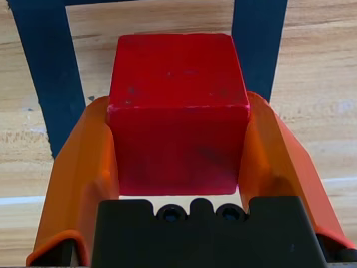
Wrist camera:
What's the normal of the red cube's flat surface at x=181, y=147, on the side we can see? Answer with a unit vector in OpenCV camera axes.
x=0.04, y=0.68, z=-0.74

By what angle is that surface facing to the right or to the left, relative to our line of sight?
4 degrees right

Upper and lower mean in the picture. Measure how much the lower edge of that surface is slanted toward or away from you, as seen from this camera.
44 degrees away

